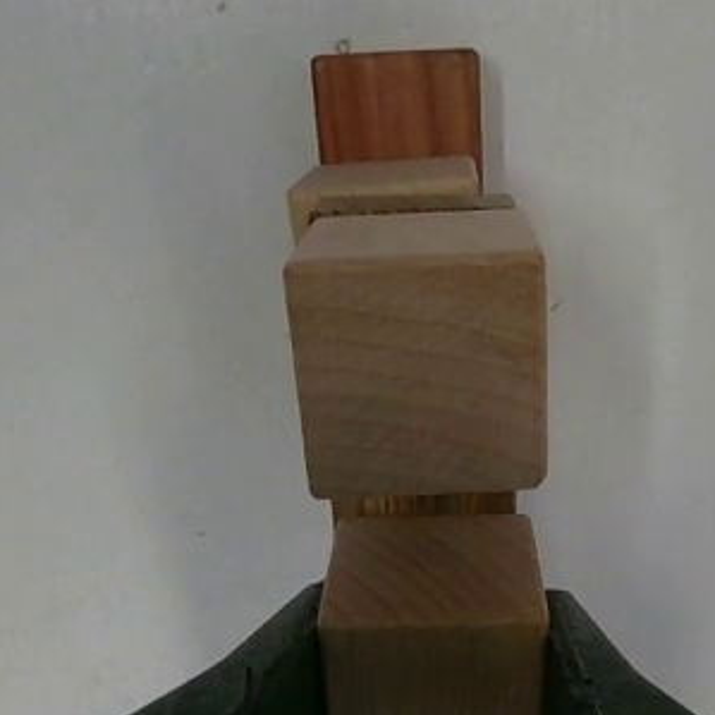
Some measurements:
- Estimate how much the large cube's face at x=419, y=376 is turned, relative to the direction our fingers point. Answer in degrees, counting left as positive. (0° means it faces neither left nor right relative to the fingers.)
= -2
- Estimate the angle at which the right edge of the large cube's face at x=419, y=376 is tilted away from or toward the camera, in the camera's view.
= toward by 2 degrees
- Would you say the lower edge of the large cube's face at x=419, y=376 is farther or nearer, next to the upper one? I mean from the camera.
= farther
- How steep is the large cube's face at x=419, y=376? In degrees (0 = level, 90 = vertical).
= 1 degree
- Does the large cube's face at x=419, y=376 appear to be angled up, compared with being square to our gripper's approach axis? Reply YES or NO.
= YES
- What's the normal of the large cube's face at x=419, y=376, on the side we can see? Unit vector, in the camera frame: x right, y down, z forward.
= [-0.09, 0.29, -0.95]
